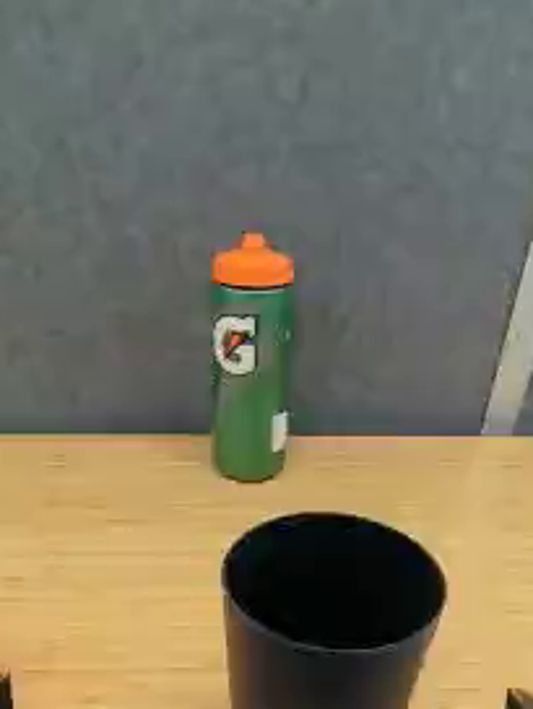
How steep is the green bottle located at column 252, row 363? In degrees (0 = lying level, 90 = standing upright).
88°

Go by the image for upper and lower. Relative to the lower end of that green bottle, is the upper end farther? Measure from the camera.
Nope

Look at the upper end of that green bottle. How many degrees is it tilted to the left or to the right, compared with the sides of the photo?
3° to the right

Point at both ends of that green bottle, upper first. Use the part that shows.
column 259, row 232 and column 245, row 479

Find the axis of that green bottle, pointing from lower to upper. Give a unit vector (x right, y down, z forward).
[0.07, -0.95, -0.30]

